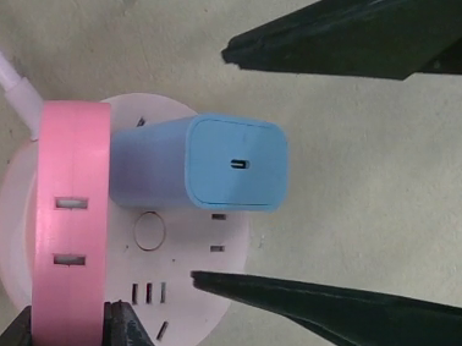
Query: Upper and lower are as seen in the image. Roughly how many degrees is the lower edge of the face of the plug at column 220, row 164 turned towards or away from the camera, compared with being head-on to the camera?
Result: Towards the camera by 2 degrees
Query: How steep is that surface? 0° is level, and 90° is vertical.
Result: 14 degrees
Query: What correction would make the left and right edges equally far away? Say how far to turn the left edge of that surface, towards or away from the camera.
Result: Turn it away from the camera by 40 degrees
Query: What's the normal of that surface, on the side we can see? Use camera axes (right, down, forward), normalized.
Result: (0.66, -0.01, -0.75)
